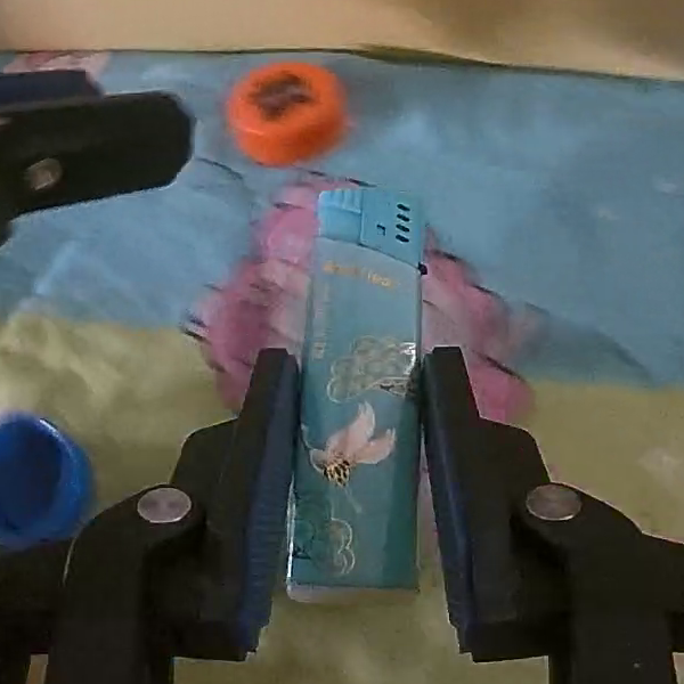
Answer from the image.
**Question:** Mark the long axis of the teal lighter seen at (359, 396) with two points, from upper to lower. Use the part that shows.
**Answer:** (371, 188) and (348, 602)

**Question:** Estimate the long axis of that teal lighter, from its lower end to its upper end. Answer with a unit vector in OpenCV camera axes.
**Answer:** (0.06, -0.92, 0.39)

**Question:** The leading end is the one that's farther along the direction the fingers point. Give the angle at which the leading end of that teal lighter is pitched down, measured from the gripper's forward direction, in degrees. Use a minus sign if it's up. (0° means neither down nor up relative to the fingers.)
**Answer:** -40

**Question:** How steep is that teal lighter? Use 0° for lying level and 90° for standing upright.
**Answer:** 2°

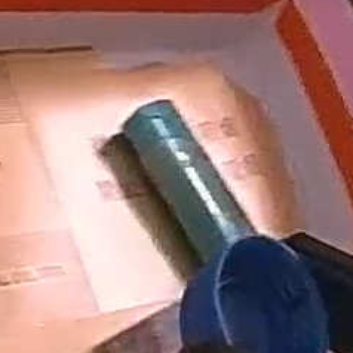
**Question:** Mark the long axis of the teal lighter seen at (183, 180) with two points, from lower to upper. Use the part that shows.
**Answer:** (224, 255) and (140, 106)

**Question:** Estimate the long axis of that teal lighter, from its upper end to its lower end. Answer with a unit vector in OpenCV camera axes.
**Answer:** (0.53, 0.84, -0.10)

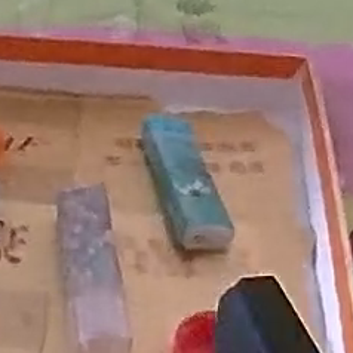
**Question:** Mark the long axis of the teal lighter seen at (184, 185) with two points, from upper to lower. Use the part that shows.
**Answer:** (157, 112) and (210, 257)

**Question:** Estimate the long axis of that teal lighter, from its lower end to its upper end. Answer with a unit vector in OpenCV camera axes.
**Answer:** (-0.23, -0.63, 0.75)

